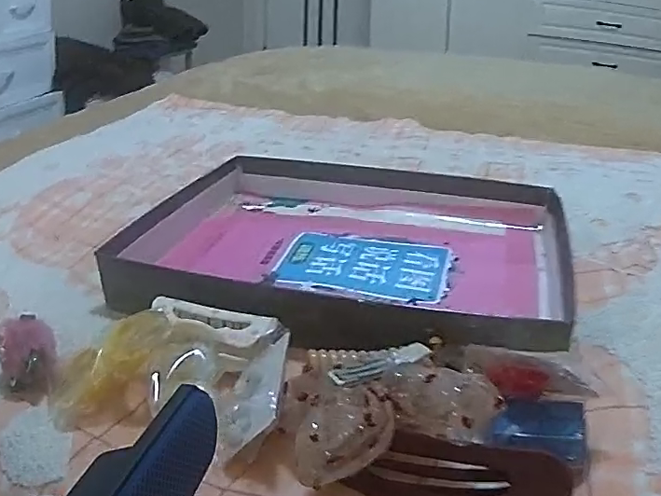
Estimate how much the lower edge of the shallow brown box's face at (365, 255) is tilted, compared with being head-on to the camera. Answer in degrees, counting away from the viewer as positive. -63
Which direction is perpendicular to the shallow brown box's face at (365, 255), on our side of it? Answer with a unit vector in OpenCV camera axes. (-0.01, -0.90, -0.45)
